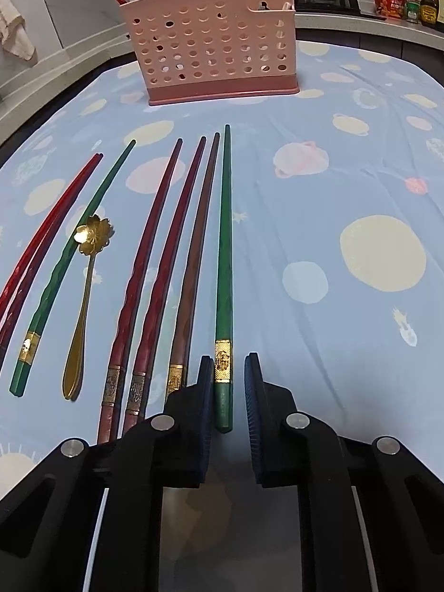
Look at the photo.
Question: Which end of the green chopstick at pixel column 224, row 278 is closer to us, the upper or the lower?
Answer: lower

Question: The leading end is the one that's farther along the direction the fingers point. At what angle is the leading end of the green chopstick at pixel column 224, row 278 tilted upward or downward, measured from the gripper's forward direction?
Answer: up by 44 deg

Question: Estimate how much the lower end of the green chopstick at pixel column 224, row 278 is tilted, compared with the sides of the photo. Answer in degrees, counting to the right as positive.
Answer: -1

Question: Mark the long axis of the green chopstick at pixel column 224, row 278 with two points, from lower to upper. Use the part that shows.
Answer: column 222, row 432 and column 227, row 124

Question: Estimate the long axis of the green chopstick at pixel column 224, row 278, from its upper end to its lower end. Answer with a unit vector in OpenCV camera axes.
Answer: [-0.02, 0.86, -0.52]

